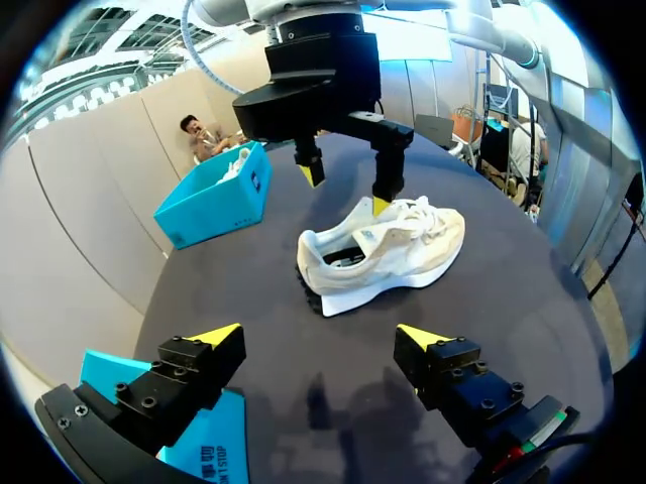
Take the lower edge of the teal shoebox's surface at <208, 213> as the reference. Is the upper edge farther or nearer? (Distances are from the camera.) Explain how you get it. Normal (right, down, forward): (0.14, 0.67, -0.73)
Result: Nearer.
